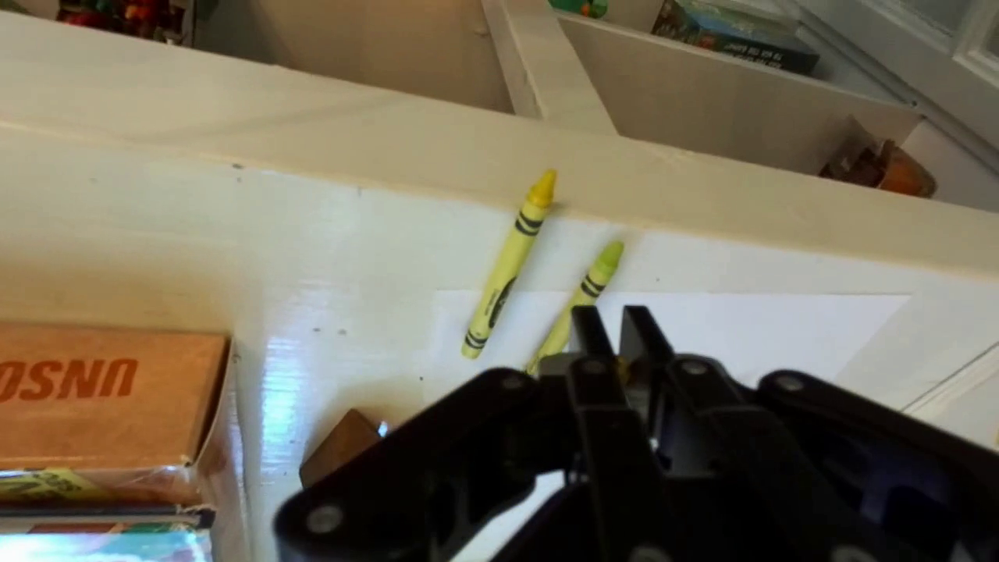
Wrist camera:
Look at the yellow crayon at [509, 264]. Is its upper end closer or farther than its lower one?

Closer

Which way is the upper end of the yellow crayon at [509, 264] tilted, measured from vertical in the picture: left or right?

Right

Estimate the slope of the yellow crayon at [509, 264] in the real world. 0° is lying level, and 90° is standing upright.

0°

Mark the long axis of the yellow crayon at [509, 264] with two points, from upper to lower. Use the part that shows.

[552, 170] and [466, 357]

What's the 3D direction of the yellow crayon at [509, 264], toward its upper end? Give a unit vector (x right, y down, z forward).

[0.32, -0.69, -0.65]

